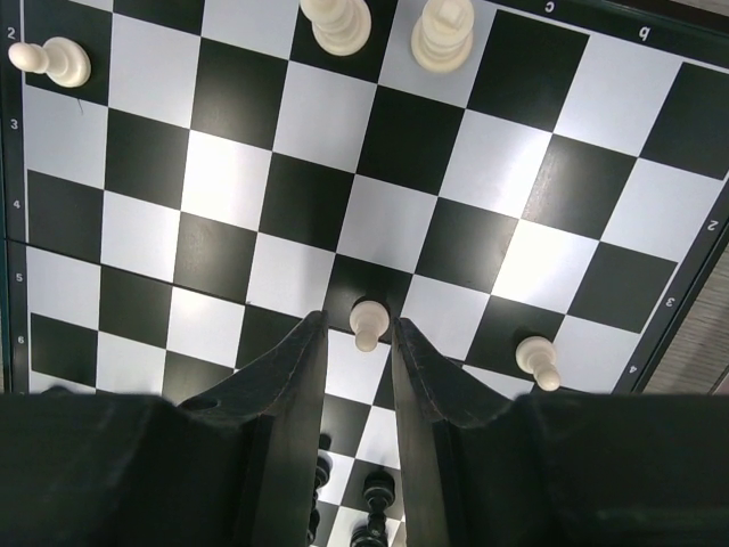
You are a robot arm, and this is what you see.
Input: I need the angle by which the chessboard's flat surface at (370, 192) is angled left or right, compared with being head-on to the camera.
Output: Left by 4°.
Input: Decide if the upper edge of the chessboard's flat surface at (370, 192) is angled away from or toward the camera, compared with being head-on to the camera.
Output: Toward the camera.
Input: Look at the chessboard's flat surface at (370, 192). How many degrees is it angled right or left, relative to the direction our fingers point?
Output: Left by 5°.
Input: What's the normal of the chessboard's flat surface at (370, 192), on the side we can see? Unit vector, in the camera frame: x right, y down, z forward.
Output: [-0.08, 0.34, -0.94]
